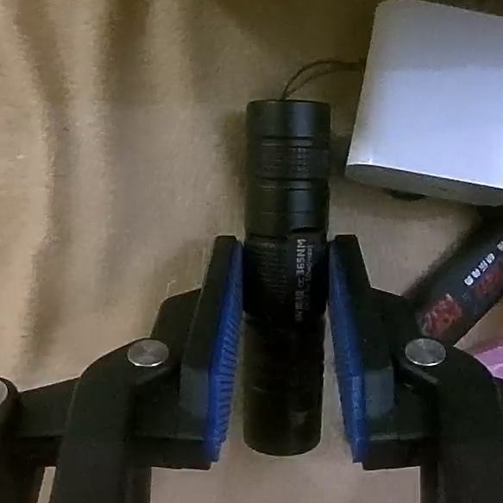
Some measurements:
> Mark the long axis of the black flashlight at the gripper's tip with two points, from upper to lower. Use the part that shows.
(x=287, y=100) and (x=282, y=455)
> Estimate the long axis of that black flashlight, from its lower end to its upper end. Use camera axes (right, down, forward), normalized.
[0.01, -0.98, -0.20]
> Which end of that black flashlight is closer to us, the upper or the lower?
Upper.
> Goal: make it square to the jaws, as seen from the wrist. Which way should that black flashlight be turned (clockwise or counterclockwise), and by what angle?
Turn it 1° counterclockwise.
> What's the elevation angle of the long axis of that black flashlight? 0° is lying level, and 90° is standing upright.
0°.
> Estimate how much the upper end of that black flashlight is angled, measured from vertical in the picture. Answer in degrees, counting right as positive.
1
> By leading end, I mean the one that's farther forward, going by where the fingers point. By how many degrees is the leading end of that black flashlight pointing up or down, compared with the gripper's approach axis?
71° up.
